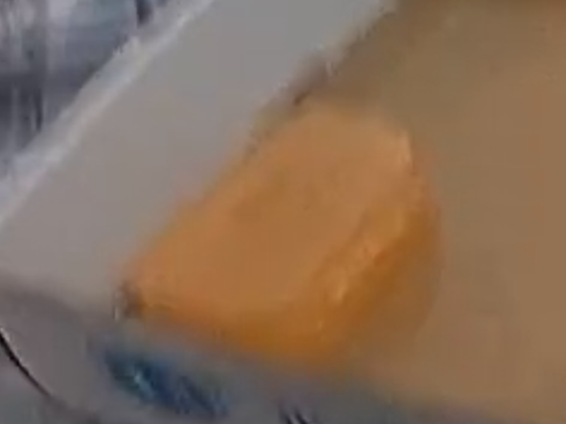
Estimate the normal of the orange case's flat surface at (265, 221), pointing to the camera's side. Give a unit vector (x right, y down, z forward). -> (-0.26, -0.75, -0.60)
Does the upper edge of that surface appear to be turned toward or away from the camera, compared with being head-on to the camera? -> away
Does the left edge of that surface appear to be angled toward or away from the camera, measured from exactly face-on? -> away
